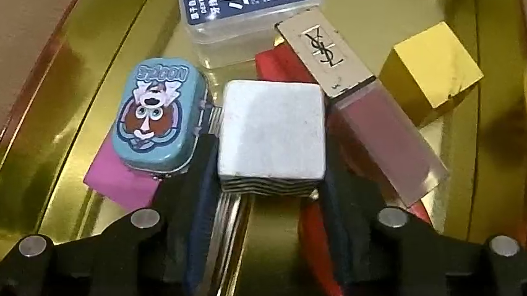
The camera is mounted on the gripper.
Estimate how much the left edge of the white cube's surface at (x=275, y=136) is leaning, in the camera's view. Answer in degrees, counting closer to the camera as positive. 2
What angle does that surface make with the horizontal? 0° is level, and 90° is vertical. 2°
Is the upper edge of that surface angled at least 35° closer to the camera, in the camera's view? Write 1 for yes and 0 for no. 0
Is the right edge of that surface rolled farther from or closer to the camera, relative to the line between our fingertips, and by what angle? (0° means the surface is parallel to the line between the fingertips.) 0°
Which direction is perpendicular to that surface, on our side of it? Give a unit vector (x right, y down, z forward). (0.01, -0.29, -0.96)
